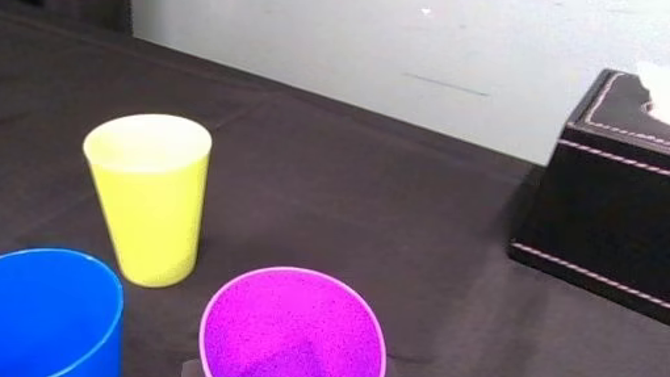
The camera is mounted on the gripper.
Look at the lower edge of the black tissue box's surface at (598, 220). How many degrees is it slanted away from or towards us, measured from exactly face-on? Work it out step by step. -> Normal (right, down, forward): (-0.52, 0.41, -0.75)
Result: 27° away from us
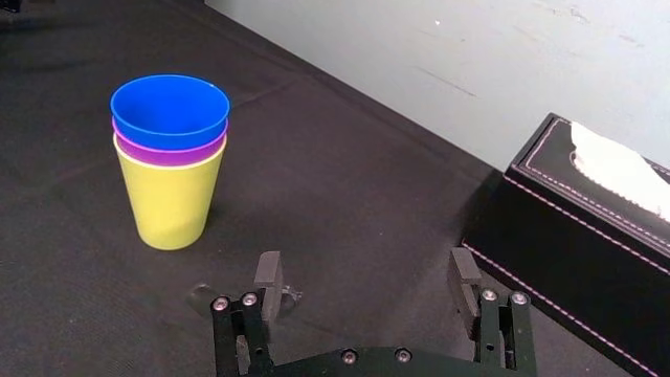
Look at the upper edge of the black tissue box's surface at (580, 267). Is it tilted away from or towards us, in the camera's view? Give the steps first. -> Normal (right, down, forward): (-0.62, 0.43, -0.65)
Result: towards us
